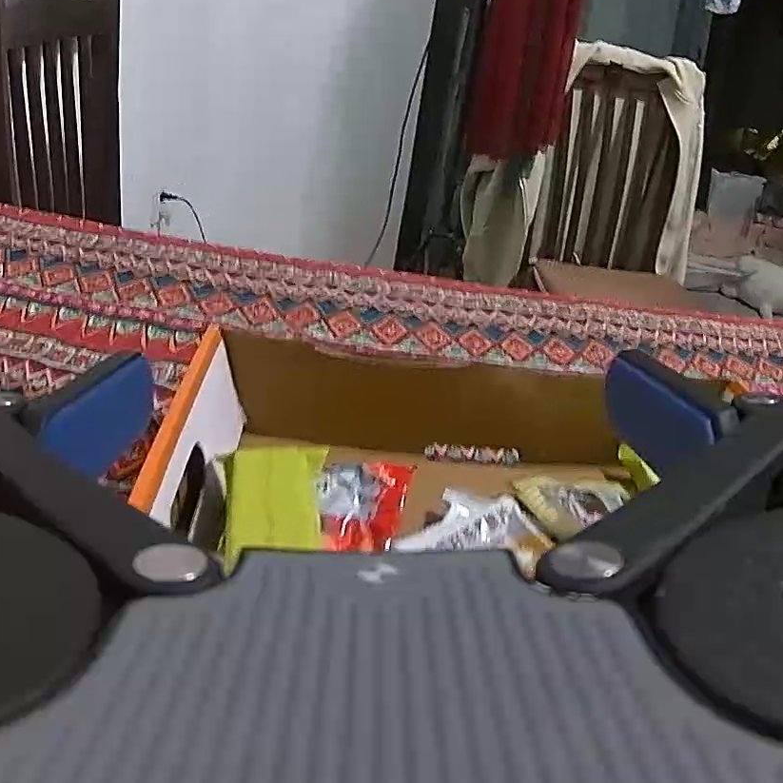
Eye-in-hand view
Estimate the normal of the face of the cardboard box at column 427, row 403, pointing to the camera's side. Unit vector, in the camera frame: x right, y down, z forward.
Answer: x=0.02, y=0.51, z=-0.86
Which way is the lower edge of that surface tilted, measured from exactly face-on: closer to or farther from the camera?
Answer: farther
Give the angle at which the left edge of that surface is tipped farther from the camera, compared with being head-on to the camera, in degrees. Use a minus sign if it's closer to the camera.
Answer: -4
